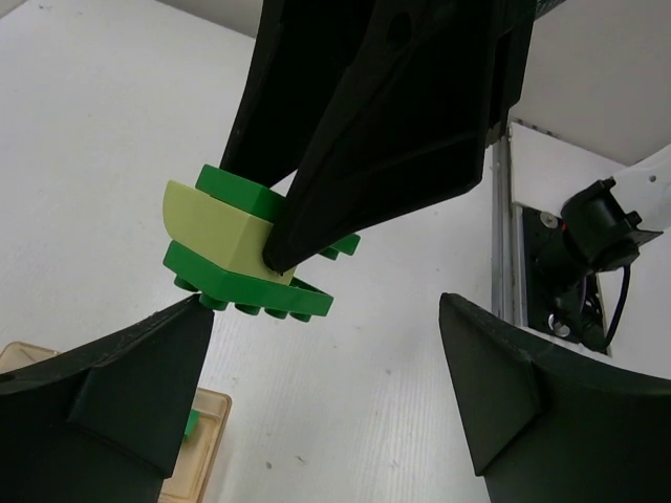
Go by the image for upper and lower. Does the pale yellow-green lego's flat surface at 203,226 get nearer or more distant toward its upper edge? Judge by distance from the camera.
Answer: more distant
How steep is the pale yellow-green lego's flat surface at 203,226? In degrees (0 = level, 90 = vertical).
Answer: 47 deg
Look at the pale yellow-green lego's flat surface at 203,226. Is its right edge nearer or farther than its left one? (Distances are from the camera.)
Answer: nearer
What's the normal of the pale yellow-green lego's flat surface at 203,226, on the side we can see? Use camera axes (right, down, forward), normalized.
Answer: (-0.47, -0.18, -0.87)
